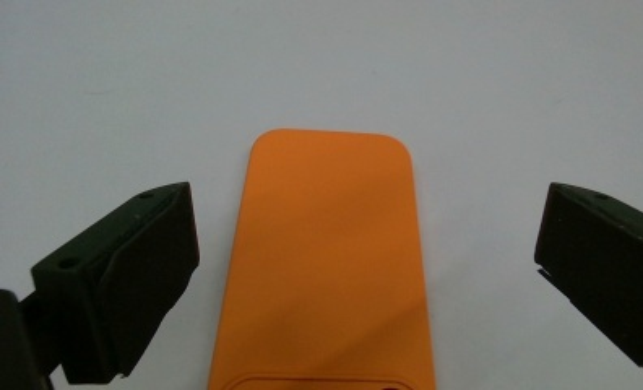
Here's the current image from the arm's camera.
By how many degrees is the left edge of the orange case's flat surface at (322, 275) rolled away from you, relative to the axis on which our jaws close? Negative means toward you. -4
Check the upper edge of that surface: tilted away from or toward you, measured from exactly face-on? Away from me.
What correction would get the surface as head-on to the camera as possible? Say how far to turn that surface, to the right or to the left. Turn it to the left by 1 degree.
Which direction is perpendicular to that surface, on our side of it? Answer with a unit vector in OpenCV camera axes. x=0.02, y=-0.51, z=-0.86
